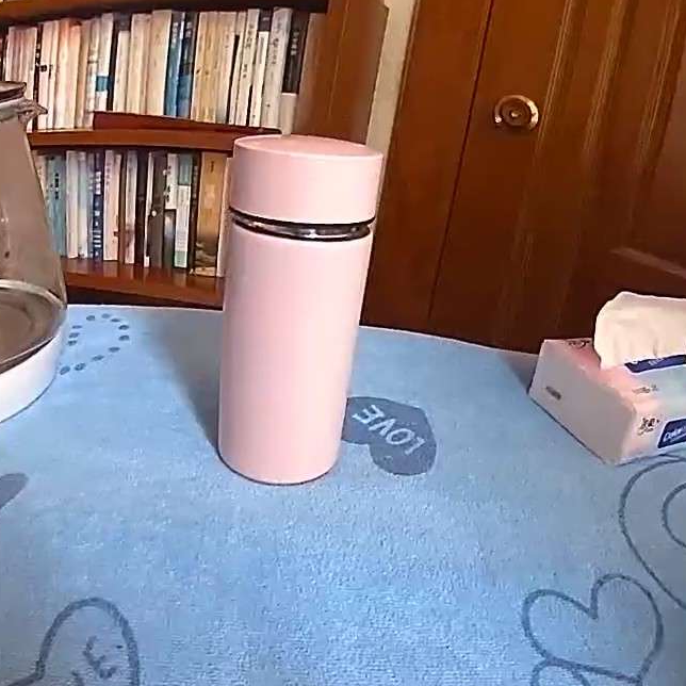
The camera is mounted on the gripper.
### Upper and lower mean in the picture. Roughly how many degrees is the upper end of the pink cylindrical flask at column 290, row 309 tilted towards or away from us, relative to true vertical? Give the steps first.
Ends: upper column 309, row 135; lower column 274, row 485
Axis, lower to upper (right, down, forward): x=0.12, y=-0.90, z=-0.41
Up: x=0.15, y=-0.90, z=-0.41
Result: 0°

